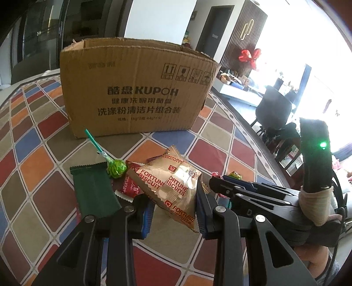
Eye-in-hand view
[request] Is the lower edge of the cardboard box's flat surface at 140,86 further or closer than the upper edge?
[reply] Further
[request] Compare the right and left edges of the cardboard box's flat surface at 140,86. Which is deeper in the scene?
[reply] The right edge
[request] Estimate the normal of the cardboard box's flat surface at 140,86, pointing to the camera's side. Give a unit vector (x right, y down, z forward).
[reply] x=0.34, y=0.75, z=-0.56
